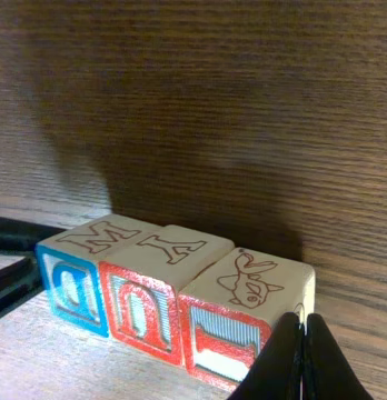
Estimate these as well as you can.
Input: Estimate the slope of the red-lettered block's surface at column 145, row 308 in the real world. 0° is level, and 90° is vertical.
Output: 6°
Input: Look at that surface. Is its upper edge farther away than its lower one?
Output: no
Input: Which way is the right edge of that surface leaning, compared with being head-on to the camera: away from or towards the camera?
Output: towards the camera
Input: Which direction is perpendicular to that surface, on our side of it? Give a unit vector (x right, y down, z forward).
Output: x=-0.62, y=0.26, z=-0.74
